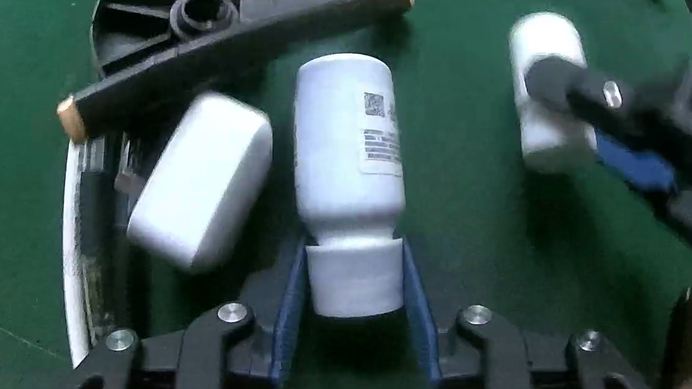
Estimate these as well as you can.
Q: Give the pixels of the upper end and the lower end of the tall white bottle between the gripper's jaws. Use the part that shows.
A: (340, 53) and (360, 319)
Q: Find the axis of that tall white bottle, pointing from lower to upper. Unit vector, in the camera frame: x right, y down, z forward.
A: (-0.07, -0.99, 0.09)
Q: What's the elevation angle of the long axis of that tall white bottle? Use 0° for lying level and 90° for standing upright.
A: 5°
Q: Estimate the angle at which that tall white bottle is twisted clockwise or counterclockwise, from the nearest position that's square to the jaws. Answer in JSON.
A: {"direction": "CCW", "degrees": 5}
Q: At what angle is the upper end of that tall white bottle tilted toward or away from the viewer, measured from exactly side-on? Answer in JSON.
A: {"direction": "away", "degrees": 7}
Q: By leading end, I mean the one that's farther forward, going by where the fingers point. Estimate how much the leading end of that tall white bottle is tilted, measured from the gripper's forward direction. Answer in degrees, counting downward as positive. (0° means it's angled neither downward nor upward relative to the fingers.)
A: -62
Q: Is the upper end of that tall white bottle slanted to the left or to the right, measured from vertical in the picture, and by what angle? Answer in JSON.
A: {"direction": "left", "degrees": 4}
